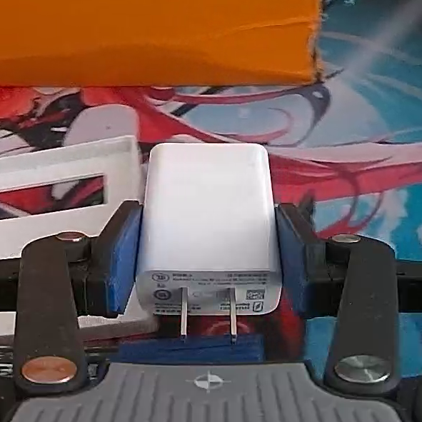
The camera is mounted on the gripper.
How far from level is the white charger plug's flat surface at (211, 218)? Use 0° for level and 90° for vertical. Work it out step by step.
Normal (right, down, forward): (-0.04, -0.59, -0.81)
Up: (-0.11, -0.63, -0.77)
Result: 5 degrees

